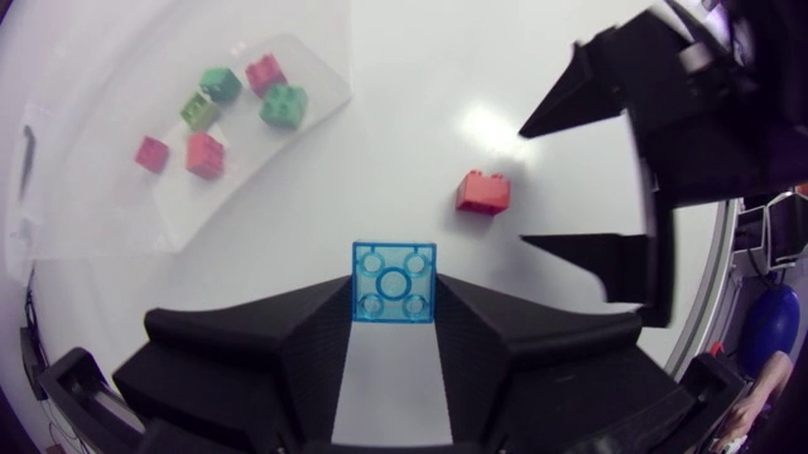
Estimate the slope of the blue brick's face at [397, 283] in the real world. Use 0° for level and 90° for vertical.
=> 4°
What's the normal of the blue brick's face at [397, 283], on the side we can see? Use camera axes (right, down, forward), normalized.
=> x=0.02, y=-0.07, z=-1.00
